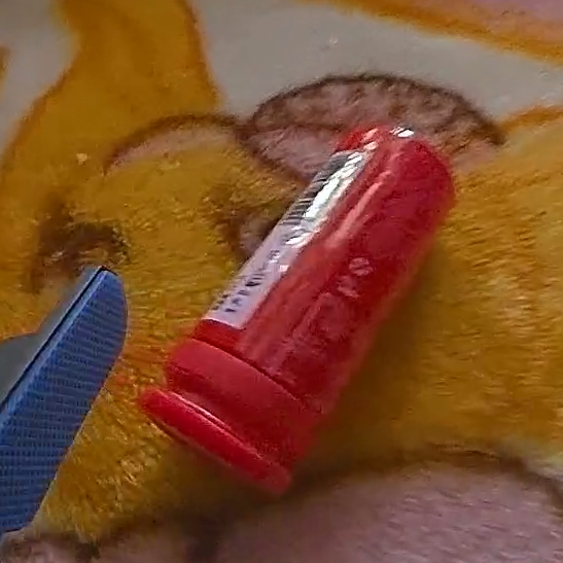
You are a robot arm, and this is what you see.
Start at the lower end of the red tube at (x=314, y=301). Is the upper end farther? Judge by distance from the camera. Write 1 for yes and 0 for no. 1
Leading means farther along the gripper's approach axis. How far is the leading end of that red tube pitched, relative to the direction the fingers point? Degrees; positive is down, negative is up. -25
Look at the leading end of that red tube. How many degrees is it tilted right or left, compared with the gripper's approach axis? 29 degrees right
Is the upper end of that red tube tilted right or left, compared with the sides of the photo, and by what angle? 34 degrees right
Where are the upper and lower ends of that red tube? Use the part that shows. (x=423, y=138) and (x=204, y=460)
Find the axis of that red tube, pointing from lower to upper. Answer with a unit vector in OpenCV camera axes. (0.53, -0.73, 0.43)
